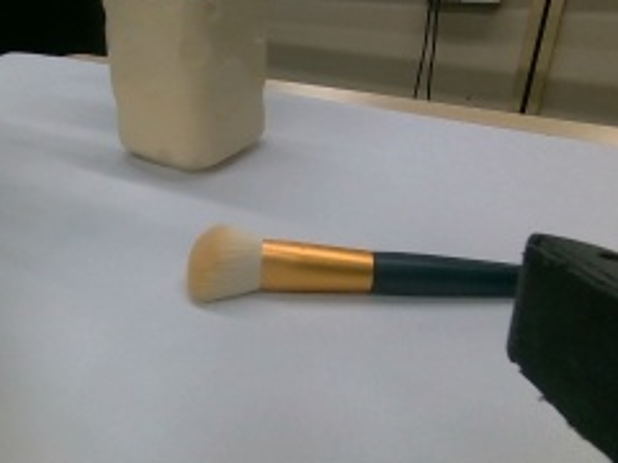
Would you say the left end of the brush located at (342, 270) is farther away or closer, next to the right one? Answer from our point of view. Closer.
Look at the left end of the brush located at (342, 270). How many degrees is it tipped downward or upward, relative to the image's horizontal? Up by 4 deg.
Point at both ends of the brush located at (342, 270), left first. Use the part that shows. (189, 260) and (518, 282)
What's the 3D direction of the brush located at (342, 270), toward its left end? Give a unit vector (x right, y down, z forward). x=-0.99, y=-0.06, z=-0.14
